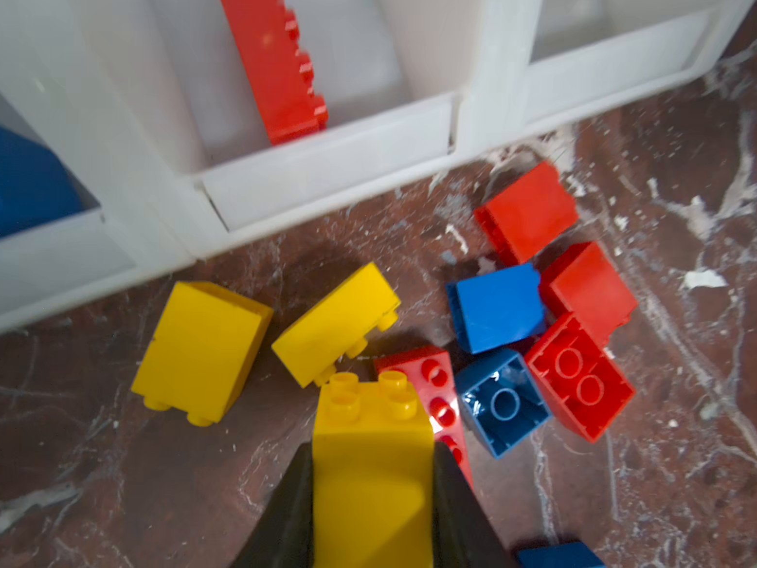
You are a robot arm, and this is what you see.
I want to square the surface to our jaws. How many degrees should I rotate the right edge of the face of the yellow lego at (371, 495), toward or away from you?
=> turn it toward me by 2°
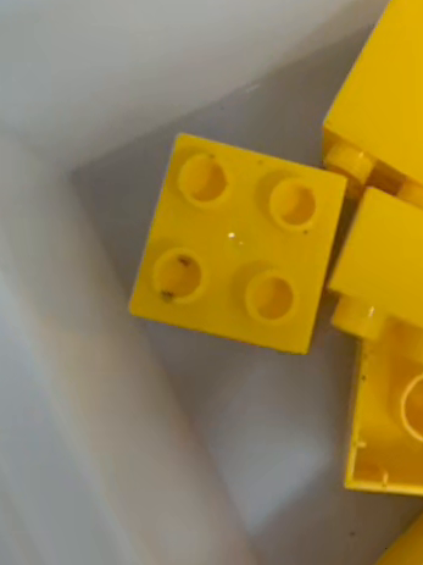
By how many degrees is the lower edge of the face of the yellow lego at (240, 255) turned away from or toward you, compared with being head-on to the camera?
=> toward by 4°
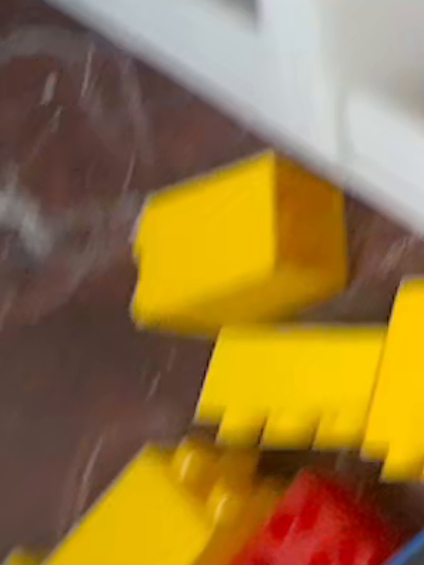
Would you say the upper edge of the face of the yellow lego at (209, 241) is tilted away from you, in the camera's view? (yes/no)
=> yes
